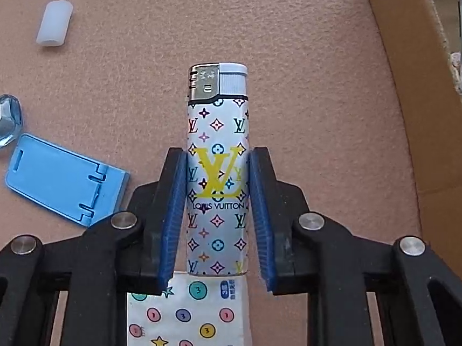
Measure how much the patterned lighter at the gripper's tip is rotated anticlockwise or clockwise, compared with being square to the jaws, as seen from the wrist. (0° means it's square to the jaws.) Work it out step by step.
Ends: upper (222, 62); lower (211, 275)
Axis, lower to upper (right, down, forward): [0.05, -1.00, -0.05]
Fingers: [-0.04, -0.53, 0.85]
Result: 3° clockwise

